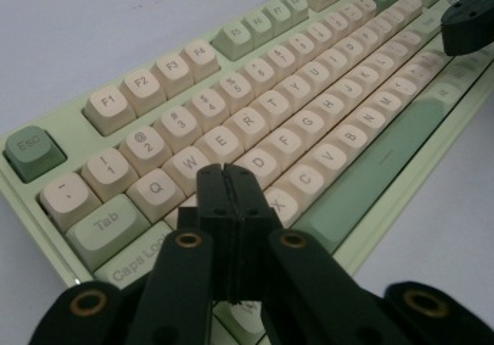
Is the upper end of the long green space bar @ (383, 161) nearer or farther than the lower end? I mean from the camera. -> farther
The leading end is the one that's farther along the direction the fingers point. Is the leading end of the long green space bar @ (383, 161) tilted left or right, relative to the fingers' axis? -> right
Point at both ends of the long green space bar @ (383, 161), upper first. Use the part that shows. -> (479, 55) and (310, 242)
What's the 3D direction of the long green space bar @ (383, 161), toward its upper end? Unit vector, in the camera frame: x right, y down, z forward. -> [0.65, -0.54, 0.53]
